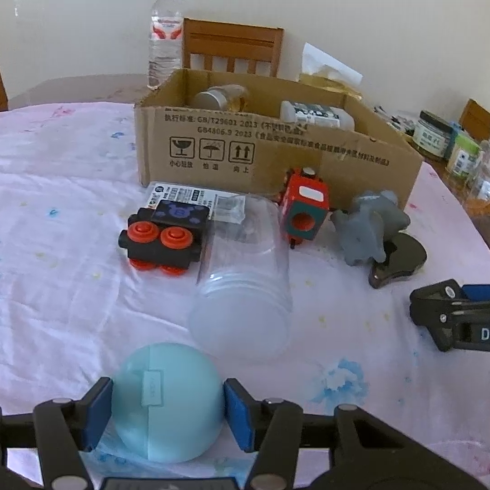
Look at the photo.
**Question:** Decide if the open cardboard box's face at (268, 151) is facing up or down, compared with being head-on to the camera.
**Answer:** Down.

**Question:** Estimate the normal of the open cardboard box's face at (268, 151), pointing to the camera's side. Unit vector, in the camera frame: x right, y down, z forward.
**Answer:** x=0.01, y=0.62, z=-0.79

